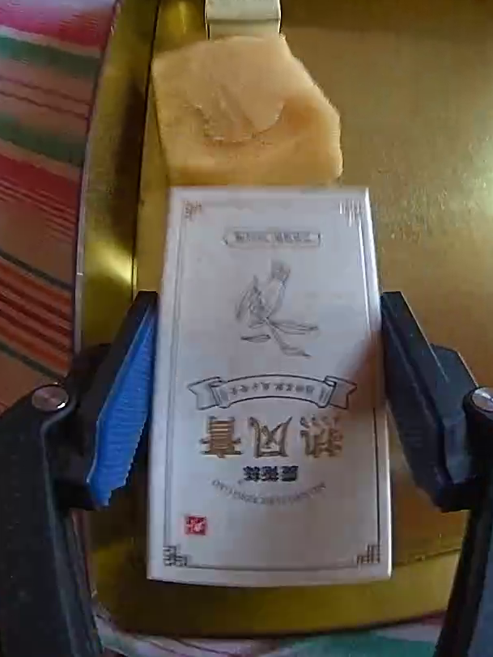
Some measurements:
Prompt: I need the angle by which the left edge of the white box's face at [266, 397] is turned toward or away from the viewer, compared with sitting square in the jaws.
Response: 2 deg away

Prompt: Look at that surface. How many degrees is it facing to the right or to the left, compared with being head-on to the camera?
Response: 1 deg left

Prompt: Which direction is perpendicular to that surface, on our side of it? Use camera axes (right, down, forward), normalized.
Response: x=-0.06, y=-0.20, z=-0.98

